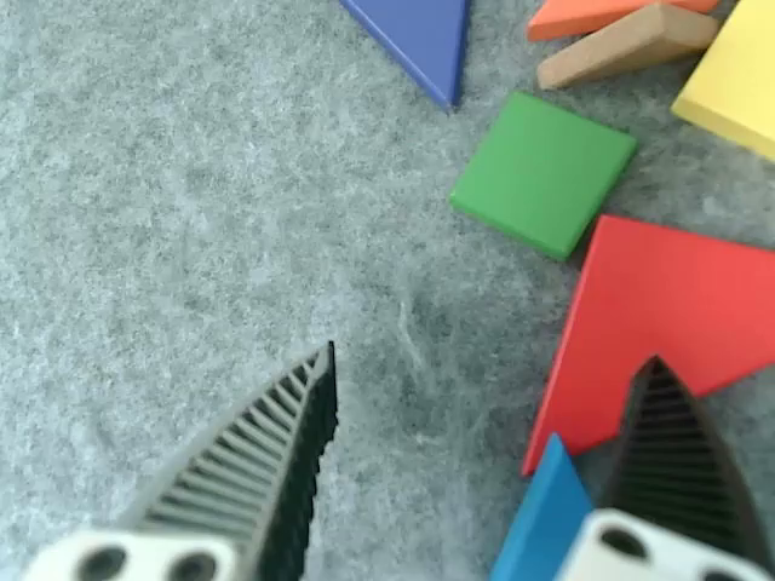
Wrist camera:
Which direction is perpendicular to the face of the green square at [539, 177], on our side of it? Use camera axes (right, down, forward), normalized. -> x=-0.24, y=-0.18, z=-0.95
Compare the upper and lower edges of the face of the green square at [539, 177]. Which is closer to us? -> Lower.
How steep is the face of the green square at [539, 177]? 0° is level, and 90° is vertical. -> 0°.
